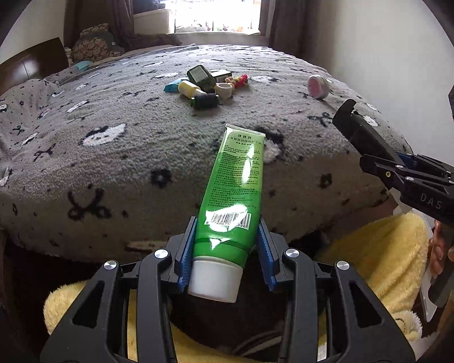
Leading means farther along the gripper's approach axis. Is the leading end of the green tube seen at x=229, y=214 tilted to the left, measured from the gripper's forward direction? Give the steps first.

Ends: upper x=245, y=126; lower x=212, y=300
Axis, lower to upper (right, down, forward): (0.16, -0.71, 0.69)
Fingers: (-0.01, -0.29, 0.96)
Result: No.

